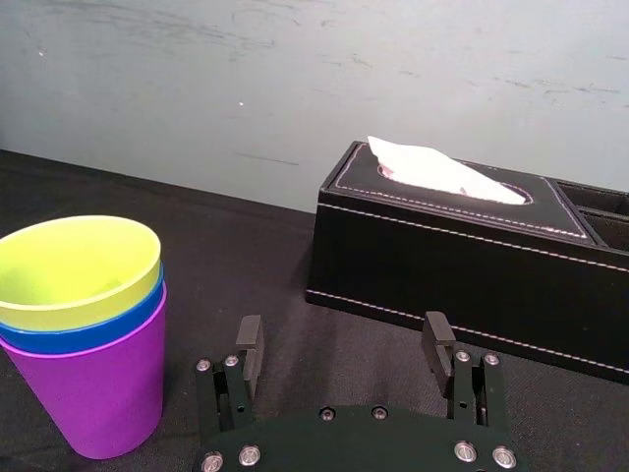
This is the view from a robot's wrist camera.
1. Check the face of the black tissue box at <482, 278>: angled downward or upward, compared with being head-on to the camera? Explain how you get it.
Normal (right, down, forward): x=-0.27, y=0.48, z=-0.83
Result: downward
